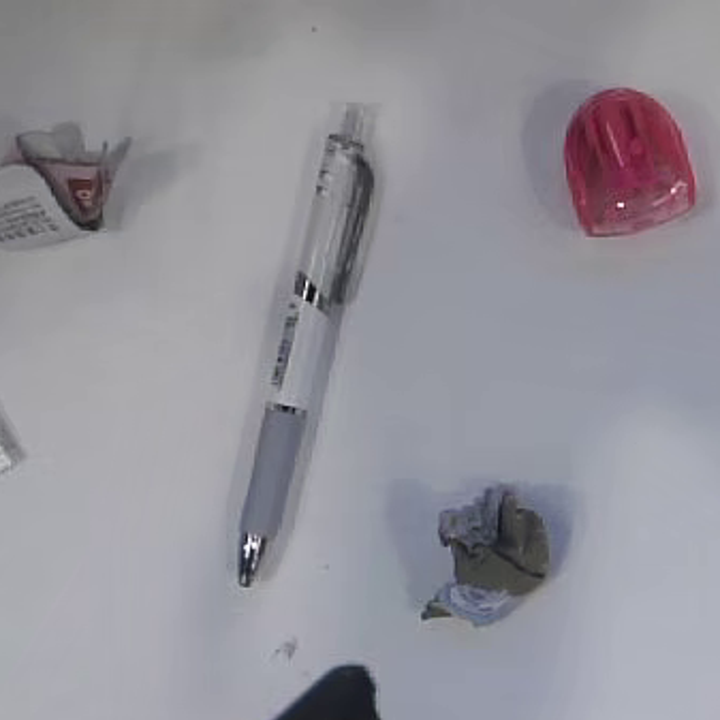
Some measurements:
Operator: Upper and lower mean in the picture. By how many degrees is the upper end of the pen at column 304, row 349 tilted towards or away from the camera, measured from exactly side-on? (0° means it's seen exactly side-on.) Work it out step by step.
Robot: Ends: upper column 366, row 108; lower column 241, row 585
Axis, lower to upper (right, down, forward): [0.26, -0.96, 0.08]
Result: away by 4 degrees
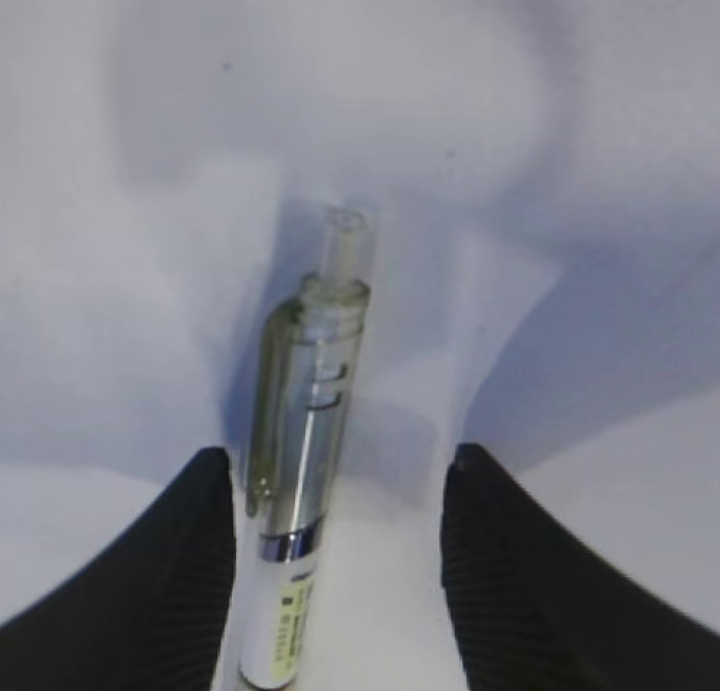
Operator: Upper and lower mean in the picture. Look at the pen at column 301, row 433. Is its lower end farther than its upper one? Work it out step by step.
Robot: Ends: lower column 258, row 688; upper column 340, row 208
Axis, upper to lower (right, down, forward): [-0.18, 0.90, 0.41]
Result: yep
